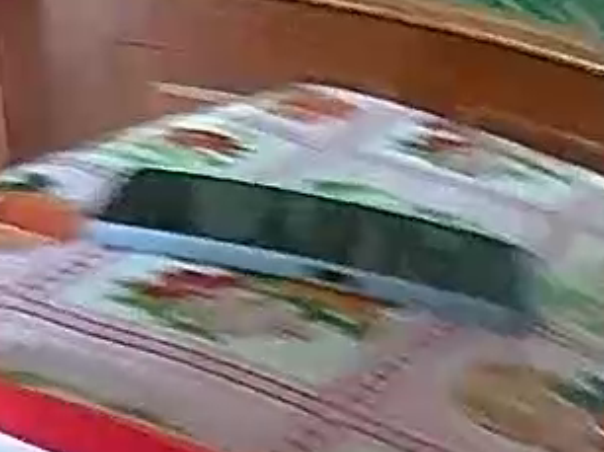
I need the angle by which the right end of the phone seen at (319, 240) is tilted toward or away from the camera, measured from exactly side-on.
6° toward

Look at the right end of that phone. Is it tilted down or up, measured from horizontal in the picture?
down

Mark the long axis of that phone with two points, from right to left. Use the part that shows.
(538, 298) and (96, 201)

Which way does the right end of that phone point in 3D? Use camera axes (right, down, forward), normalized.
(0.98, 0.16, -0.12)

